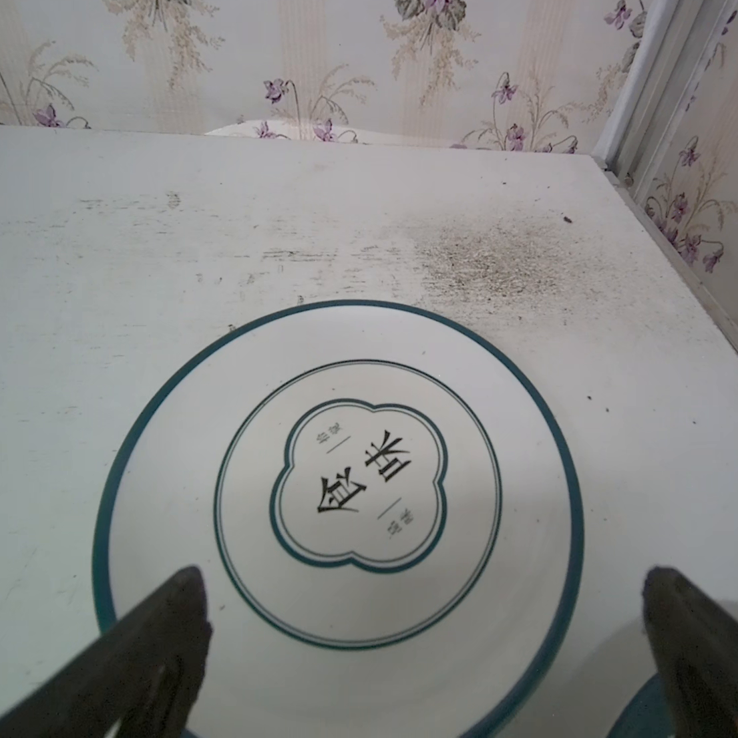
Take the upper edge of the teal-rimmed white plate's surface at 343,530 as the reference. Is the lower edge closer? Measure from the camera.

yes

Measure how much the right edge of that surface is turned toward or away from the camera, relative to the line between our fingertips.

away by 6 degrees

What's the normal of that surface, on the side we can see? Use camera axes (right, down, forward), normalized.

[0.02, -0.63, -0.78]

